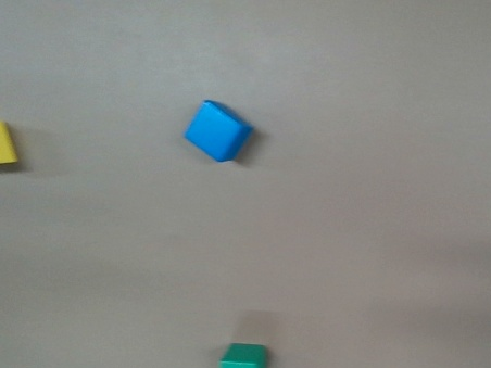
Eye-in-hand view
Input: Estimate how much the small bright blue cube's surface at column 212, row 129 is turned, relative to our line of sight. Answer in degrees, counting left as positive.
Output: 21
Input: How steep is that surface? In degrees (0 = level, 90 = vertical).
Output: 3°.
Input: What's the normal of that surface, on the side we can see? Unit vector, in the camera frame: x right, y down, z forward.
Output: [-0.29, 0.17, -0.94]
